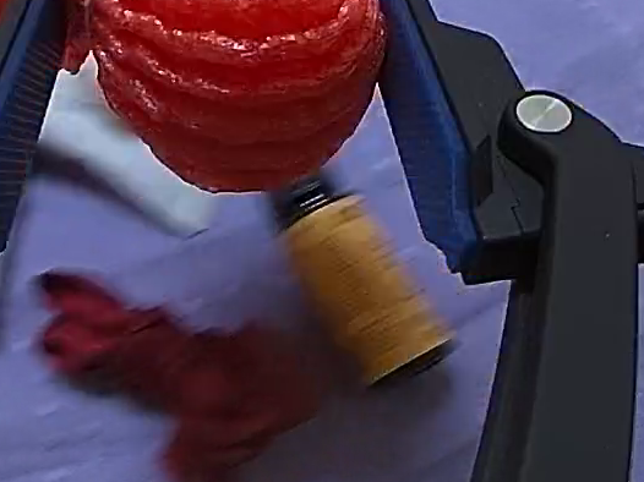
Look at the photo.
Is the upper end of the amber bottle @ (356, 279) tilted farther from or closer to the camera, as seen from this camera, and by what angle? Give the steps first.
Ends: upper (298, 181); lower (414, 375)
Axis, lower to upper (right, down, forward): (-0.47, -0.85, 0.25)
Result: 11° farther from the camera
